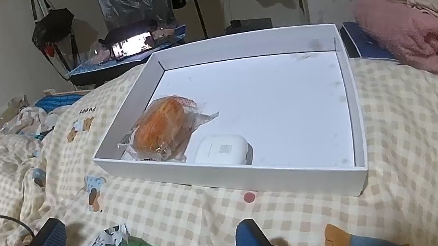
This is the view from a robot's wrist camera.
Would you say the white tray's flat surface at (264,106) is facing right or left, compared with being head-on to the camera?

Left.

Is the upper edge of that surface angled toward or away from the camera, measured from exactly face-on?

Away.

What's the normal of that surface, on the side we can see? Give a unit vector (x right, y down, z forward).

x=-0.32, y=-0.65, z=-0.69

